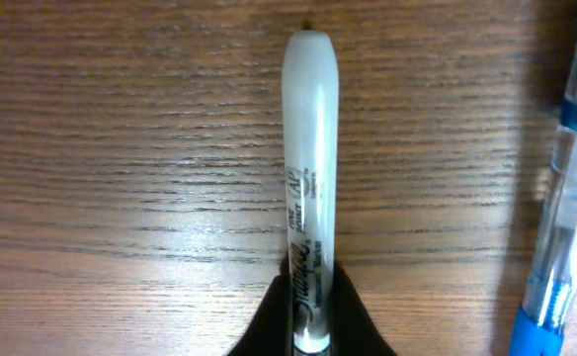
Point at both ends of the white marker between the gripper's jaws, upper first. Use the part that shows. (309,31) and (312,354)
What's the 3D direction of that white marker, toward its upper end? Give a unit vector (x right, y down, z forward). [-0.04, -0.91, -0.41]
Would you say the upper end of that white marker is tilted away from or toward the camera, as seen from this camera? Toward.
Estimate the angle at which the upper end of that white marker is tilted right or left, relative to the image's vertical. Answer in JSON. {"direction": "none", "degrees": 0}
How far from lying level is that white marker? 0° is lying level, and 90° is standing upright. 6°.
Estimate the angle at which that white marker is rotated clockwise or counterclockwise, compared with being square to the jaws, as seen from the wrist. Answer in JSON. {"direction": "counterclockwise", "degrees": 1}
